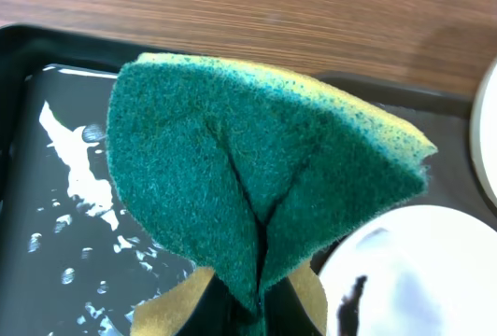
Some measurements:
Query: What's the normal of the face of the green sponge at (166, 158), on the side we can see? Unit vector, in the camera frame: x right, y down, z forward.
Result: [-0.14, 0.37, -0.92]
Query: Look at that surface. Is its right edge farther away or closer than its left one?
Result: closer
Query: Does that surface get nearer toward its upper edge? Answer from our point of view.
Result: yes
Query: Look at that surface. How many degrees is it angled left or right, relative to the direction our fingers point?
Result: 8° left
